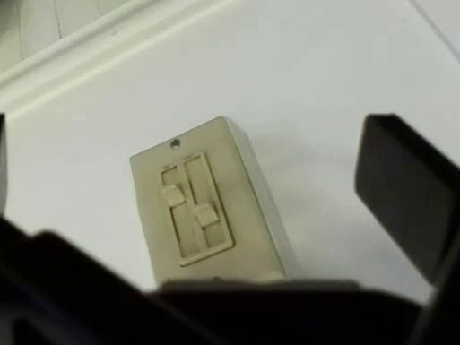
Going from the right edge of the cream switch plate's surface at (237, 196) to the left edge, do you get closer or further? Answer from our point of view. further
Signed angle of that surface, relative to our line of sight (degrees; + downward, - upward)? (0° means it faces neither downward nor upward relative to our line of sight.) -29
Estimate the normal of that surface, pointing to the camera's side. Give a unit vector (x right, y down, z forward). [-0.32, -0.49, -0.81]
